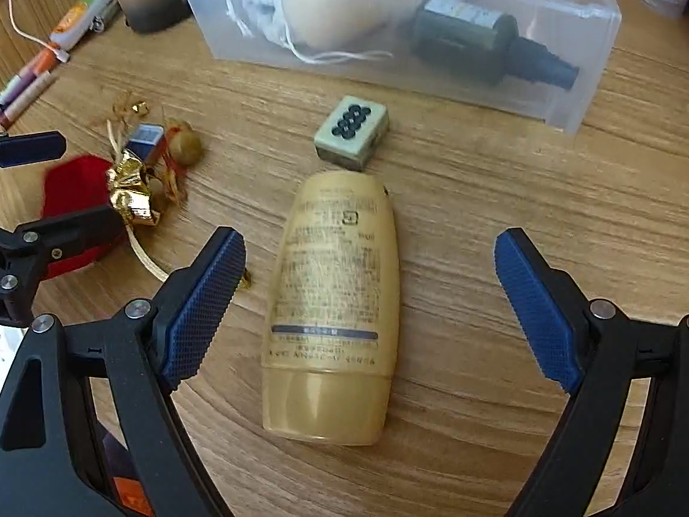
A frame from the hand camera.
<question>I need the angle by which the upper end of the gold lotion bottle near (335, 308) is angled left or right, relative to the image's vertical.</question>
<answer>Right by 6°</answer>
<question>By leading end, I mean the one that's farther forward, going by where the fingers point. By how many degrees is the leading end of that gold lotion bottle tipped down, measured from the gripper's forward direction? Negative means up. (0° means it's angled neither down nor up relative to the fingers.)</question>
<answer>-35</answer>
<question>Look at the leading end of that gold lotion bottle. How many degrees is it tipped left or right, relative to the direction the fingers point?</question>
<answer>Right by 4°</answer>
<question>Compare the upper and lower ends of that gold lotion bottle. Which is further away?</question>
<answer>Upper</answer>
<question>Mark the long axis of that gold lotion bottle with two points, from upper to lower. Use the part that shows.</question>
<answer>(350, 171) and (323, 442)</answer>
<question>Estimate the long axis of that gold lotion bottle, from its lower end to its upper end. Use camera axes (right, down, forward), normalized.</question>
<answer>[0.09, -0.93, 0.35]</answer>
